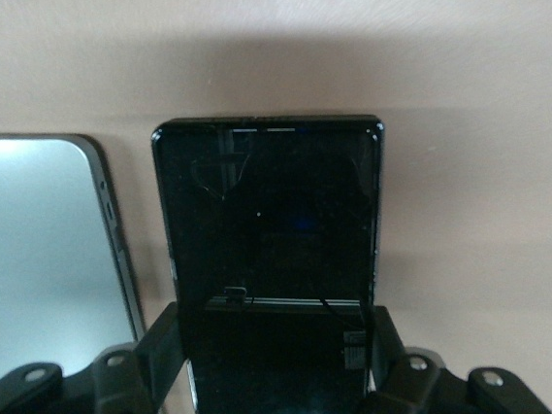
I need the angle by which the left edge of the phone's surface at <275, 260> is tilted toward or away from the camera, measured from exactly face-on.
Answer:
7° away
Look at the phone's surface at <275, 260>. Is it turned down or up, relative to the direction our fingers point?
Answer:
down
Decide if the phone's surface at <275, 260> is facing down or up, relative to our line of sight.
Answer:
down
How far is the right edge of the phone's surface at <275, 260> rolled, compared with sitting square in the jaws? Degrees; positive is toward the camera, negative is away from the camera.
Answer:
3
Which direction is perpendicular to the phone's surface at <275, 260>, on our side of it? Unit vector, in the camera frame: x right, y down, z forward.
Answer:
x=-0.11, y=0.38, z=-0.92
